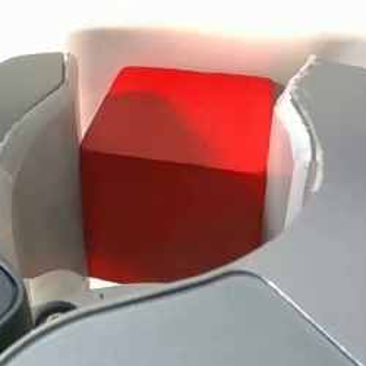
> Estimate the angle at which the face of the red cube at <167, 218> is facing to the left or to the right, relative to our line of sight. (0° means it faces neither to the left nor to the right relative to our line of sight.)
To the left by 12°
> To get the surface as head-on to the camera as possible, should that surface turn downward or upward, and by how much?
Turn it upward by 35°
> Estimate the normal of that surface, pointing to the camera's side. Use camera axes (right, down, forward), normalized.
x=-0.14, y=0.52, z=-0.84
